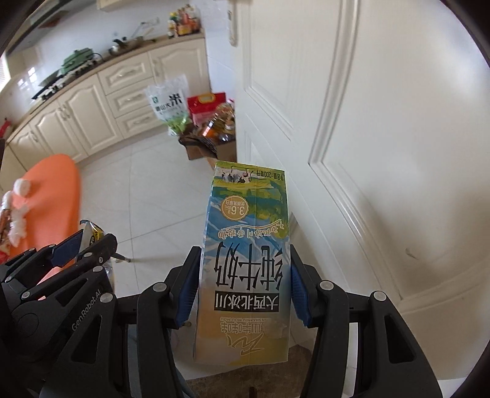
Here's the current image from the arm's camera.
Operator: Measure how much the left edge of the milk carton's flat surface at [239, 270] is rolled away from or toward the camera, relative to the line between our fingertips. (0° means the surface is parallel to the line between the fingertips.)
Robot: 7 degrees toward the camera
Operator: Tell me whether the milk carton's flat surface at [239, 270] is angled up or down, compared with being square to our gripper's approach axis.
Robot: up
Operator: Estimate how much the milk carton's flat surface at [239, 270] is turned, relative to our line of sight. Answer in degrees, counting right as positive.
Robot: 7
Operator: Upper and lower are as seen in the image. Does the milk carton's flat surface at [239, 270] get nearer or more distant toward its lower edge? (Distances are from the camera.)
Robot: nearer
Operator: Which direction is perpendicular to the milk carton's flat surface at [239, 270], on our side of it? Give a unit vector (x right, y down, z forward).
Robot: [0.14, -0.49, -0.86]
